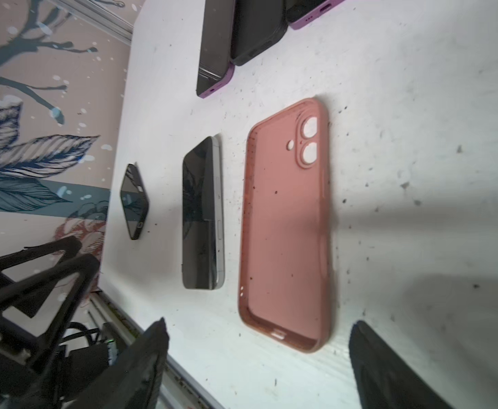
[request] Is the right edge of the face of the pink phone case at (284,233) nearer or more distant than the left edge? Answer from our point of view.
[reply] nearer
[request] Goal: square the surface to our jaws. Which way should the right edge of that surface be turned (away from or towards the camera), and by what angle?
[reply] turn it 46 degrees away from the camera
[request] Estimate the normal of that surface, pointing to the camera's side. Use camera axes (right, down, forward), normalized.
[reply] x=-0.74, y=-0.13, z=-0.66
